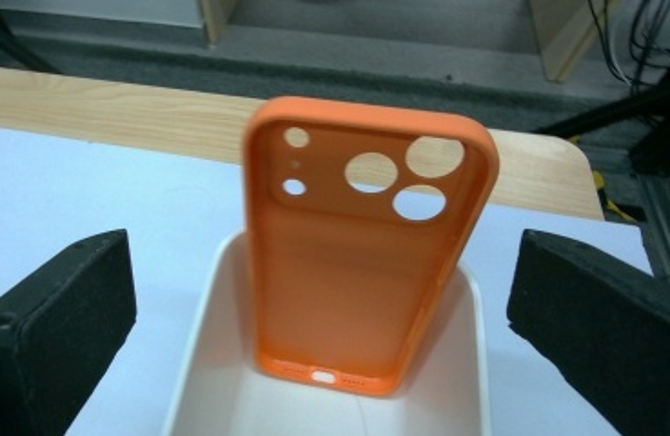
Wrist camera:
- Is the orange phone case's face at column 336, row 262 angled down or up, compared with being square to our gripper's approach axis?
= Down.
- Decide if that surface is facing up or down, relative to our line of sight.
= Down.
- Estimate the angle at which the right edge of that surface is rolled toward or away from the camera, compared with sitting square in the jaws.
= 11 deg toward.
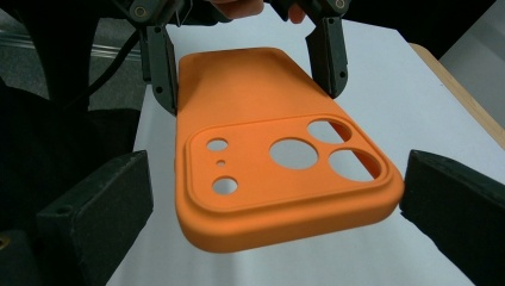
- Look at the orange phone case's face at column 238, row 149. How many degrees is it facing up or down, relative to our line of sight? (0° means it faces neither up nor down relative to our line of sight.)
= 51 deg up.
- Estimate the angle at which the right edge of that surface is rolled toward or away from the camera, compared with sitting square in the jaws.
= 0 deg.
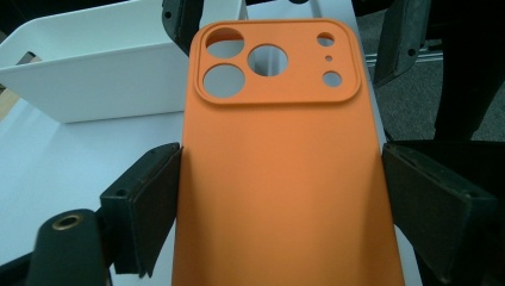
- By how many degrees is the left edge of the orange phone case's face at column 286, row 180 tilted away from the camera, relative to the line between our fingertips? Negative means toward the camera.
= 1
